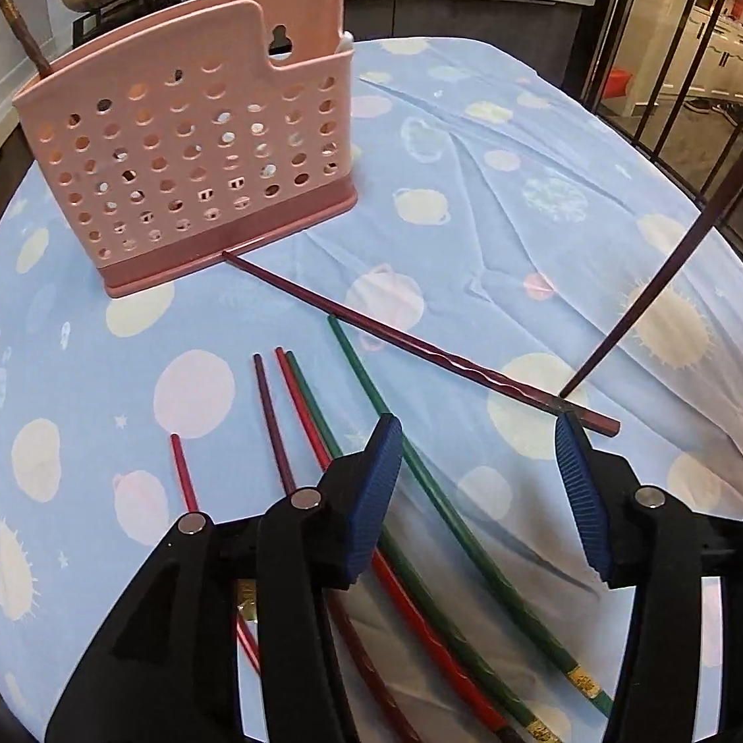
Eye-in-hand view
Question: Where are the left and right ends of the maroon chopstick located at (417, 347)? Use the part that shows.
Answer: (221, 253) and (618, 430)

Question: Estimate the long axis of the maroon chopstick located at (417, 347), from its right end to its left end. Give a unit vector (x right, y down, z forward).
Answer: [-0.88, -0.41, 0.26]

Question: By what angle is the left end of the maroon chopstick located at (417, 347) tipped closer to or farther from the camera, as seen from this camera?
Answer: 14 degrees farther from the camera.

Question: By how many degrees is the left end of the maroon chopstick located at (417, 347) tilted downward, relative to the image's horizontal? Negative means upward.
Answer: -24

